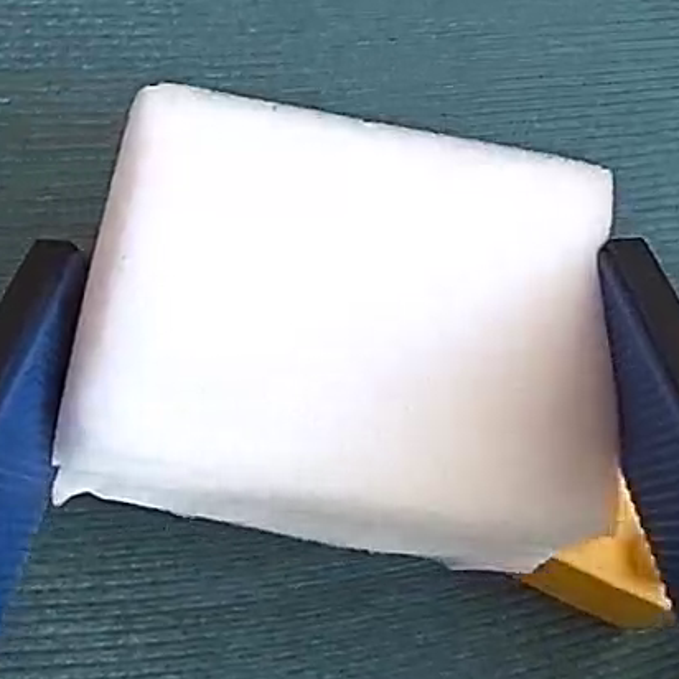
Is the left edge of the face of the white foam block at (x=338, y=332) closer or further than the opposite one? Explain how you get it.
Normal (right, down, forward): [0.16, -0.19, -0.97]
Result: Closer

